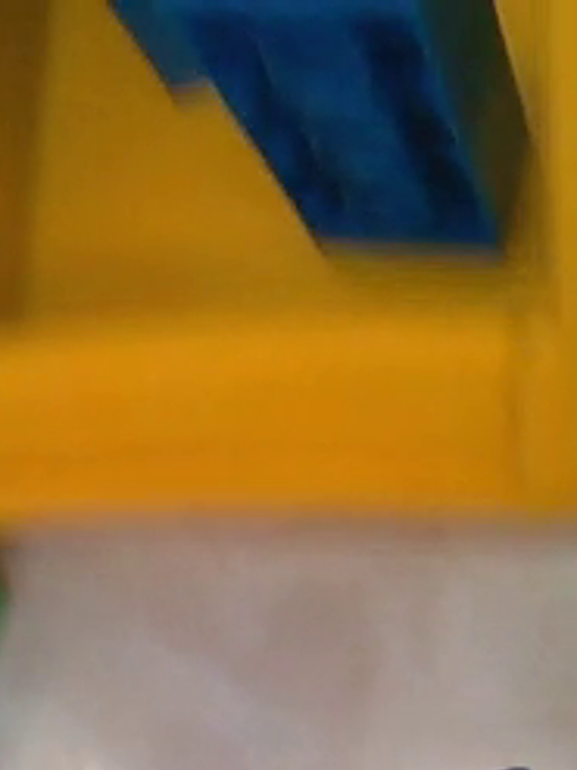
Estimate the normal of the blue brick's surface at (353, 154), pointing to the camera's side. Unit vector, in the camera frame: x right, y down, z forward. (-0.14, 0.93, -0.33)
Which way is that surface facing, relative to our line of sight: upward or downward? Down
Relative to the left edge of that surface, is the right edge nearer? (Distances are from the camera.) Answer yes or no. Yes
